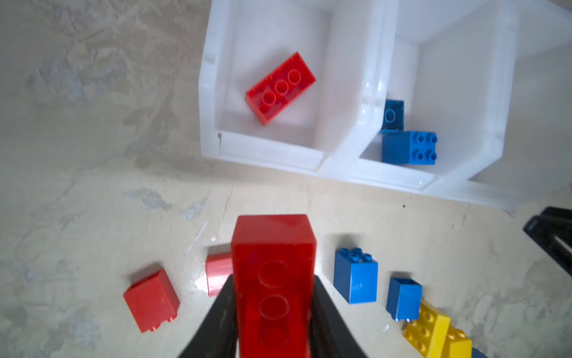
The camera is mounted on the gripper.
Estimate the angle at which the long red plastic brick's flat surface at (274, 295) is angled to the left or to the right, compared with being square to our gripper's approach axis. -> 2° right.
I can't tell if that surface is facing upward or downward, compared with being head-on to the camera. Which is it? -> Down.
